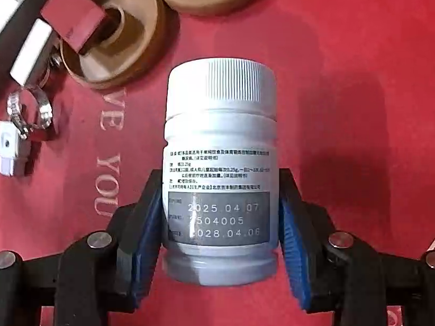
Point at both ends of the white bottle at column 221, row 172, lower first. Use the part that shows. column 222, row 285 and column 220, row 58
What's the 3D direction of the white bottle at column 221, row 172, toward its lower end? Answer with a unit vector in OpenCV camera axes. [0.00, 1.00, -0.10]
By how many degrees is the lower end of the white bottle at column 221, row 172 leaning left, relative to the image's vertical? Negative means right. 0
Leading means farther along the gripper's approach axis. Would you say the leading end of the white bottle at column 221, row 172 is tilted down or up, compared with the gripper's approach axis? up
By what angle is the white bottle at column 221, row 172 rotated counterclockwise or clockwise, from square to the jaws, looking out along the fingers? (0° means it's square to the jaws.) counterclockwise by 1°
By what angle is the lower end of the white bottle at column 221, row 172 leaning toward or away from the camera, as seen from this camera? toward by 4°
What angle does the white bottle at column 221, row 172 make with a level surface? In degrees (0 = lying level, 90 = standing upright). 1°
